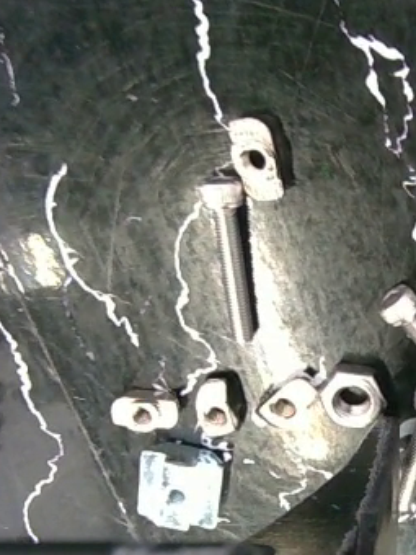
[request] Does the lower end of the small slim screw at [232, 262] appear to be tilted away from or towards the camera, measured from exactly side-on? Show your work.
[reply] Ends: lower [245, 345]; upper [218, 176]
Axis, upper to lower (right, down, forward): (0.14, 0.91, 0.38)
Result: away from the camera
